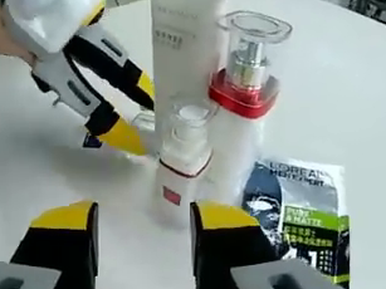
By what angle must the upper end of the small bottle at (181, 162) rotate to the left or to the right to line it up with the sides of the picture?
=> turn it left by 10 degrees
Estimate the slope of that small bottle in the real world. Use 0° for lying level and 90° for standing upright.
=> 83 degrees
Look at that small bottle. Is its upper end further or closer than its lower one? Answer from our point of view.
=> closer
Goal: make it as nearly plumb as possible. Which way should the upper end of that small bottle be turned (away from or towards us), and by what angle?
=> turn it towards us by 6 degrees
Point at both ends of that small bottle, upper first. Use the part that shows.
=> (192, 98) and (169, 224)
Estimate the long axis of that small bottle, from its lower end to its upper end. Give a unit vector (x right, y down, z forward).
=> [0.14, -0.76, -0.64]
